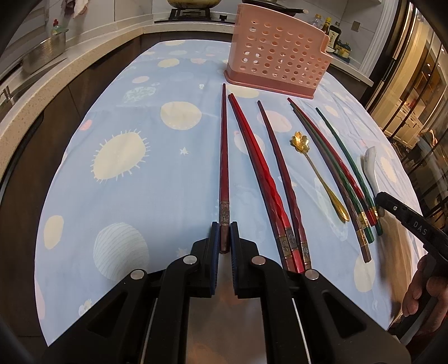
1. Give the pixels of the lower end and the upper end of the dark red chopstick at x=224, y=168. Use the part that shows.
x=224, y=253 and x=223, y=84
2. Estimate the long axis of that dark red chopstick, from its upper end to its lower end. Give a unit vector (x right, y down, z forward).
[0.00, 0.85, -0.53]
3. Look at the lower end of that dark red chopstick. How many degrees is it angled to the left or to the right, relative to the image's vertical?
0°
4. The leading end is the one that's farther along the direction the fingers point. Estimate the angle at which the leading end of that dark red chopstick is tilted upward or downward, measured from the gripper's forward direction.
43° upward
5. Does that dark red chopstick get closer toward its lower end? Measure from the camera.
yes
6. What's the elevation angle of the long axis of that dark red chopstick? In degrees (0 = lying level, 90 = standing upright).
0°
